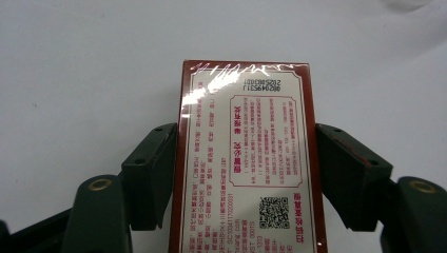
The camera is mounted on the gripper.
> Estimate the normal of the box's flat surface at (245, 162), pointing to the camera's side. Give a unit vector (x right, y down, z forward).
(0.01, -0.29, -0.96)
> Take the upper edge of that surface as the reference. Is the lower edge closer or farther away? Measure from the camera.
closer
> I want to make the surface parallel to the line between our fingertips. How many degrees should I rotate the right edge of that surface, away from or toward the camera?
turn it toward the camera by 1 deg
